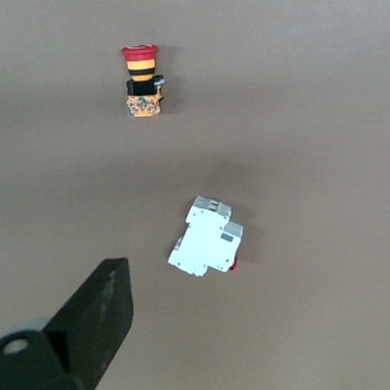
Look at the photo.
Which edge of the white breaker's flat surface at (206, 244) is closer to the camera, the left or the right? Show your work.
Normal (right, down, forward): x=-0.16, y=0.28, z=-0.95
Result: The right edge
